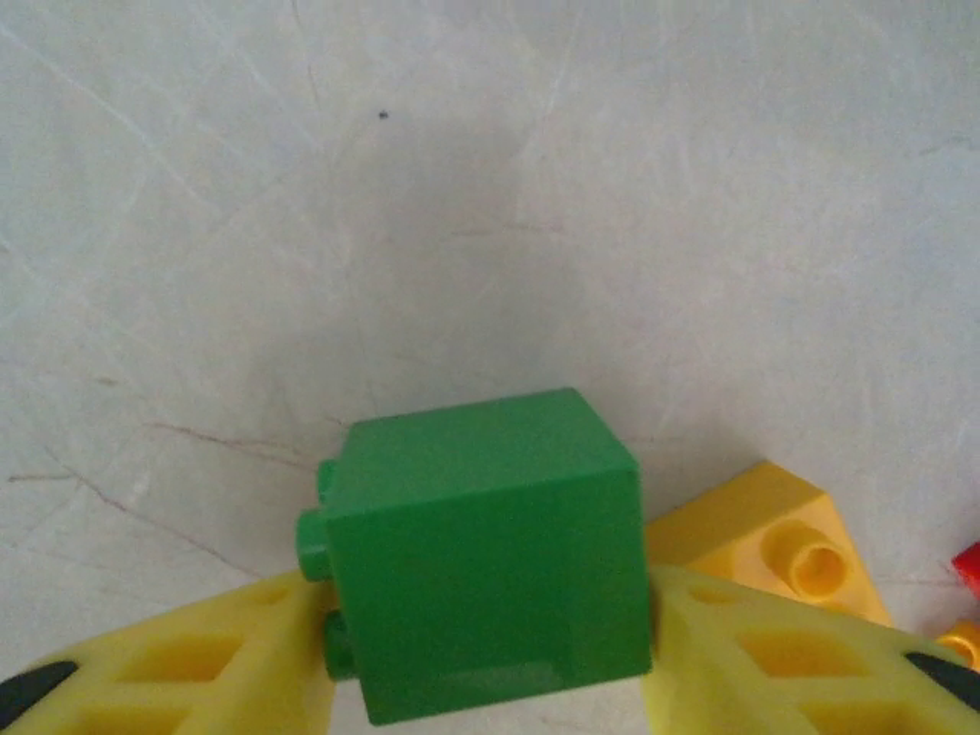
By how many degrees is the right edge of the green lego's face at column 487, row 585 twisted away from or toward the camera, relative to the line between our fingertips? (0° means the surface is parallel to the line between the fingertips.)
5° away.
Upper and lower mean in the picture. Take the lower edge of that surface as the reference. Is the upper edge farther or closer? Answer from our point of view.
Closer.
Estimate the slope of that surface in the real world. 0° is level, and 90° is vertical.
3°.
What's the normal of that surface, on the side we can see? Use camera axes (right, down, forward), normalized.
[0.10, 0.21, -0.97]
